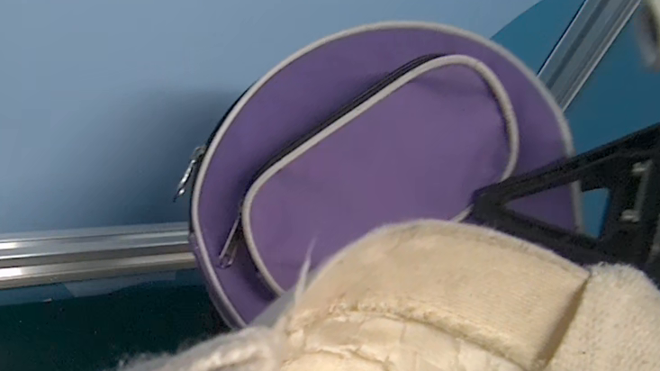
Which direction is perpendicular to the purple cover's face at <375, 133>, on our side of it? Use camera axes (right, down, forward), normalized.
[0.36, 0.03, -0.93]

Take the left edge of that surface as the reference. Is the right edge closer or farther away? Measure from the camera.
Farther away

